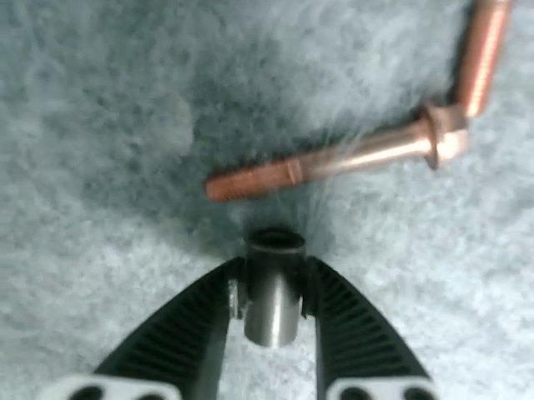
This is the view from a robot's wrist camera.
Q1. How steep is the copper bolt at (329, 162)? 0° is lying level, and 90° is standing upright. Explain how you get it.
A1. Ends: right (468, 128); left (206, 192)
Axis, left to right (right, down, forward): [0.96, -0.23, -0.14]
Up: [-0.05, 0.30, -0.95]
Result: 1°

